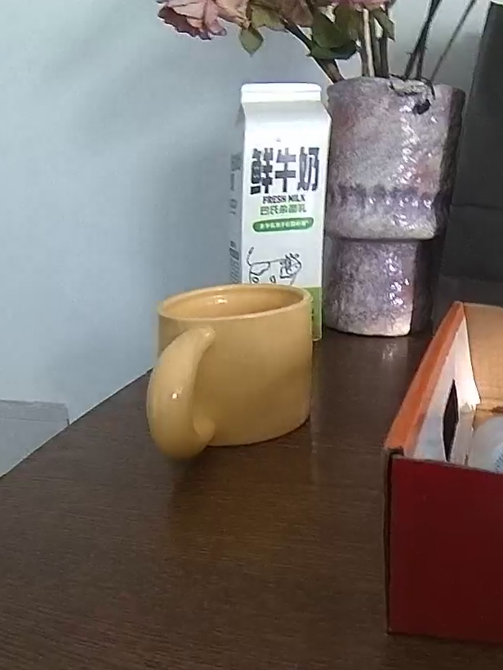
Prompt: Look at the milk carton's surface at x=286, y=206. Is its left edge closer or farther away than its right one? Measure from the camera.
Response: closer

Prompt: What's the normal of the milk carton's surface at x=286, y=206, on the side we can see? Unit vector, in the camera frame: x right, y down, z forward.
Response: (0.20, 0.23, -0.95)

